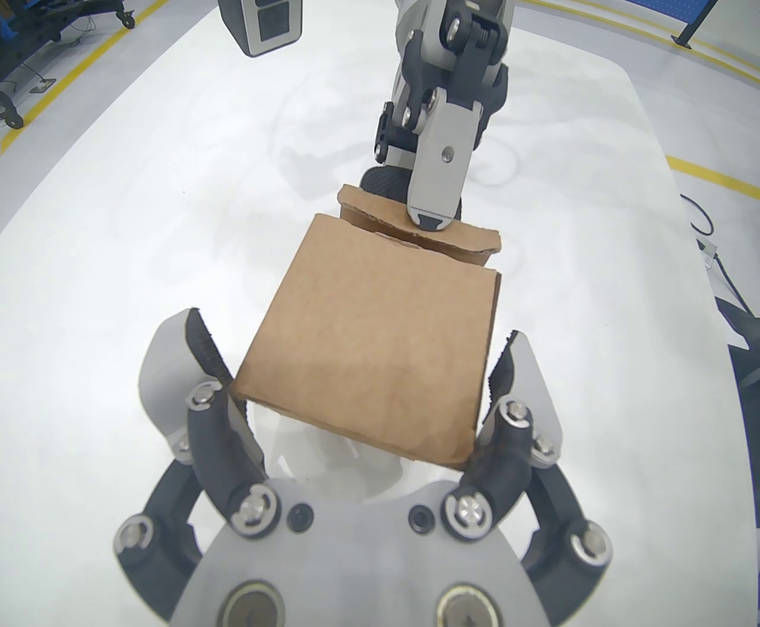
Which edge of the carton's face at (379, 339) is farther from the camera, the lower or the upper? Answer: the upper edge
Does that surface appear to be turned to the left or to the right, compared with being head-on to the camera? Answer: right
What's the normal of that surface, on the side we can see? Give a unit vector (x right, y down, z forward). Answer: [0.13, -0.44, -0.89]
